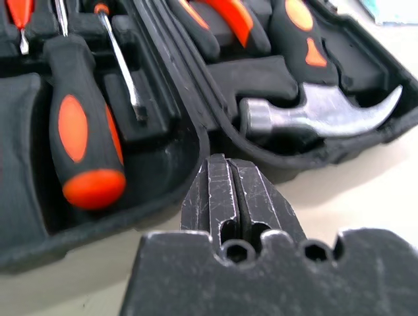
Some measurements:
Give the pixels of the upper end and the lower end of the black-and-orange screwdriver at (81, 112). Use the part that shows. (60, 0) and (99, 208)
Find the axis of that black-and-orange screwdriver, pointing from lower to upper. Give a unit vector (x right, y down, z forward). x=-0.36, y=-0.83, z=0.43
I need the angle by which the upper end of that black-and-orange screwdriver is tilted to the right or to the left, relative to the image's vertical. 11 degrees left
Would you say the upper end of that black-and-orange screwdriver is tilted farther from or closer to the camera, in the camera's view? farther
